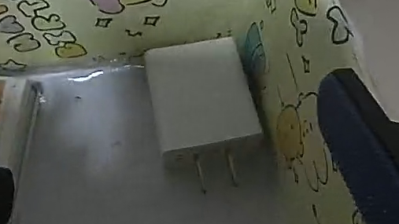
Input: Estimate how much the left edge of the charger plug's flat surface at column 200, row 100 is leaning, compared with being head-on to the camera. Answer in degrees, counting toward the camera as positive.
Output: 3
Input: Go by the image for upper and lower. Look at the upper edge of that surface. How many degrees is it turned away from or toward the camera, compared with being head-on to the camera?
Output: away by 22 degrees
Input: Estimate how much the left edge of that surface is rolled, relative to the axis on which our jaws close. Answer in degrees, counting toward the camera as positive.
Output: -3
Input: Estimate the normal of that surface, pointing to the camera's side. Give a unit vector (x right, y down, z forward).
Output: [0.05, -0.35, -0.93]
